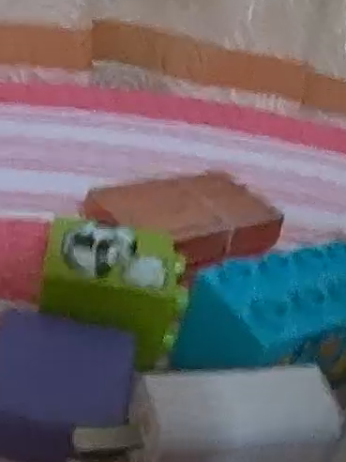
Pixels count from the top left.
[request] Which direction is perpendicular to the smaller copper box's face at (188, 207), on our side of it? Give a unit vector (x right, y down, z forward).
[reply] (0.22, -0.82, -0.53)
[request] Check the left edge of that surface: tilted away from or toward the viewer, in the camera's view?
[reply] Toward the viewer.
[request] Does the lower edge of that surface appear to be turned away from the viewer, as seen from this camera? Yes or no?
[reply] No.
